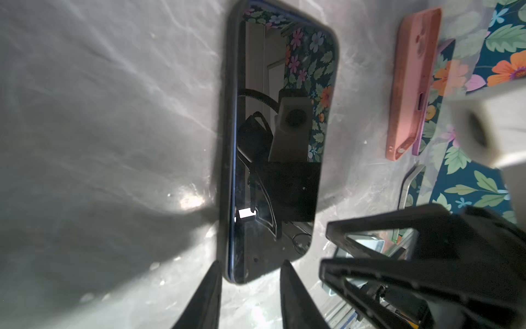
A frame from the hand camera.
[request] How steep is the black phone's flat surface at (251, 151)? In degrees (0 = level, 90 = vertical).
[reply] 11 deg
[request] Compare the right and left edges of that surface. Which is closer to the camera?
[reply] left
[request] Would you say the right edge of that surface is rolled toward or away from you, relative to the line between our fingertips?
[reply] away
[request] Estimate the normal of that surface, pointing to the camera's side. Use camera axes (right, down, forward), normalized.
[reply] x=0.48, y=0.18, z=-0.86
